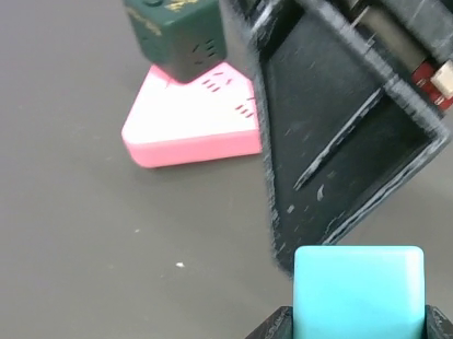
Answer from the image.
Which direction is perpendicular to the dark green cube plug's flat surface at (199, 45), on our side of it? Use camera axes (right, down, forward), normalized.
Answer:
x=0.62, y=0.55, z=-0.56
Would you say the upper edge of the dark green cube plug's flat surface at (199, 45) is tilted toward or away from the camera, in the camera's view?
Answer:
toward
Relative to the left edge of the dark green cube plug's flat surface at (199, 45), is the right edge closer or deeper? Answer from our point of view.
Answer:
deeper
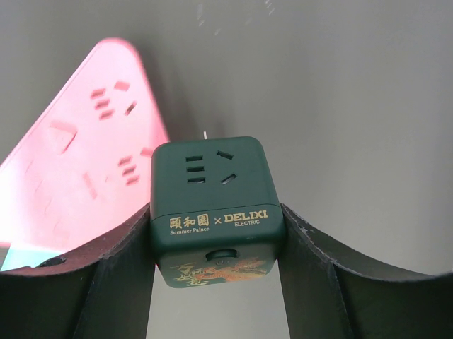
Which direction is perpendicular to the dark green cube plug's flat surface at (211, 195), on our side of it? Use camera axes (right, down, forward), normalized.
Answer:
x=0.04, y=-0.61, z=-0.79
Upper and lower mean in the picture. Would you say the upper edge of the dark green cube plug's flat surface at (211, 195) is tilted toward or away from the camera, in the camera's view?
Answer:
away
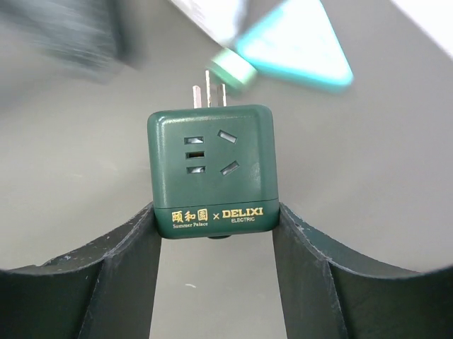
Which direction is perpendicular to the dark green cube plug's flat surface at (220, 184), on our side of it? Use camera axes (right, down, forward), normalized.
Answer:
x=0.04, y=0.04, z=-1.00
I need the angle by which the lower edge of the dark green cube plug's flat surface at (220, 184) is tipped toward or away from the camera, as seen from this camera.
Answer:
away by 6°
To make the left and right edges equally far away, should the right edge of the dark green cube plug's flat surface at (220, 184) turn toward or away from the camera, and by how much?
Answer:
turn it toward the camera by 1°
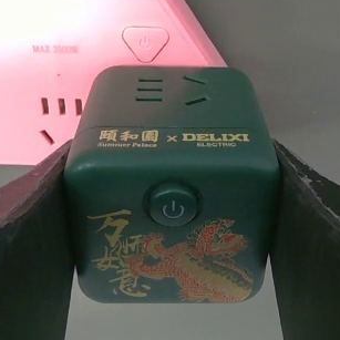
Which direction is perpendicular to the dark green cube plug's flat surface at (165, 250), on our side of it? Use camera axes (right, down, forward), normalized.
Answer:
x=0.02, y=0.58, z=-0.82
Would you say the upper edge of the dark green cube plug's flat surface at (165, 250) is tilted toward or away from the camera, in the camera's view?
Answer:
toward
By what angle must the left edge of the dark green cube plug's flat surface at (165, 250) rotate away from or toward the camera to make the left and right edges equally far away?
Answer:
turn it away from the camera by 1°
